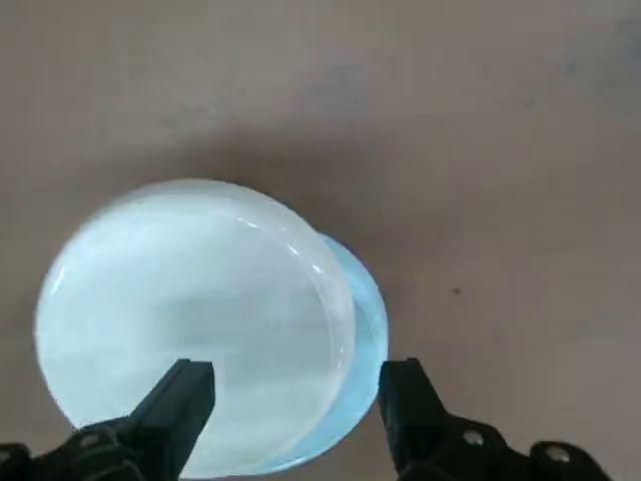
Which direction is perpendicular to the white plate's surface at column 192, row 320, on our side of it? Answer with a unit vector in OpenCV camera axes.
x=0.15, y=0.28, z=-0.95
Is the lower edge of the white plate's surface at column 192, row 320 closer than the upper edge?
nope
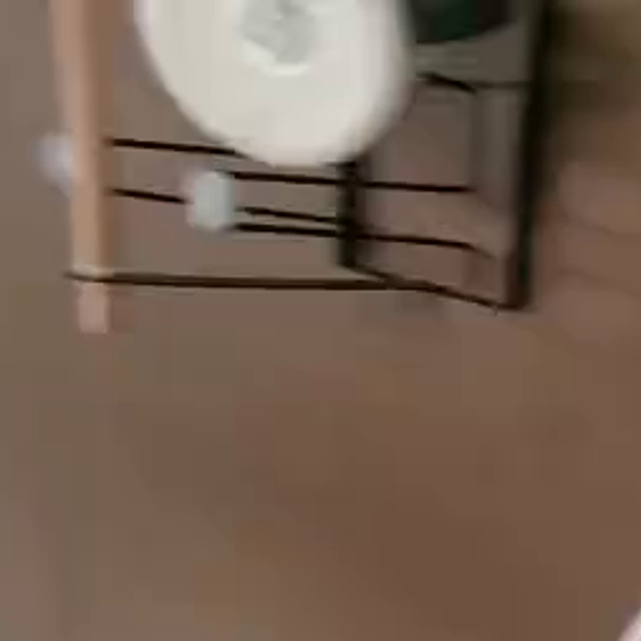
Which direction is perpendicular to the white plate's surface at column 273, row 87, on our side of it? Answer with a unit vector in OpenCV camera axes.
x=-0.30, y=0.40, z=-0.87
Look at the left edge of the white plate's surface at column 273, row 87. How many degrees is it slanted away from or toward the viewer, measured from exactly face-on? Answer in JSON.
{"direction": "away", "degrees": 20}
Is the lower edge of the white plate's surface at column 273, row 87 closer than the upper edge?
nope
